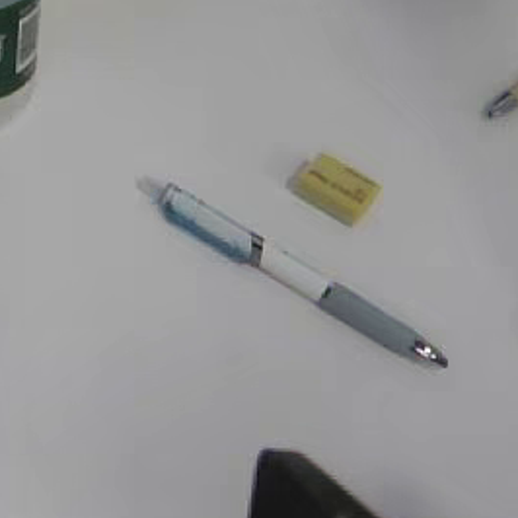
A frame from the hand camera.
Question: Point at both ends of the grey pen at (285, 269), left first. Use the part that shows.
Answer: (139, 182) and (446, 365)

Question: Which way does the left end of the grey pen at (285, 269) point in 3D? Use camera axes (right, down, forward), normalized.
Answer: (-0.84, -0.53, 0.11)

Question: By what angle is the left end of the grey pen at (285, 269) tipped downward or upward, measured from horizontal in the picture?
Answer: Upward by 31 degrees.

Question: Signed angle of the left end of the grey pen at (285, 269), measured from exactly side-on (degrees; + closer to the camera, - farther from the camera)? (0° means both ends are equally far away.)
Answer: -5

